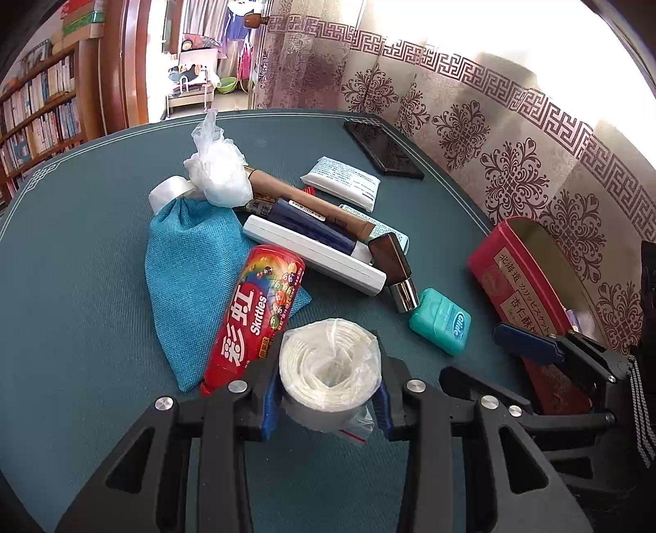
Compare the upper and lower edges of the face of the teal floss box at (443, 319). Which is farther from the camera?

upper

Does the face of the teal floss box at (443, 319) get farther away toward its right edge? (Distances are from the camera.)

yes

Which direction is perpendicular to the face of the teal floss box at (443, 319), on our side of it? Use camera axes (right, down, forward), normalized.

[0.21, -0.58, -0.79]

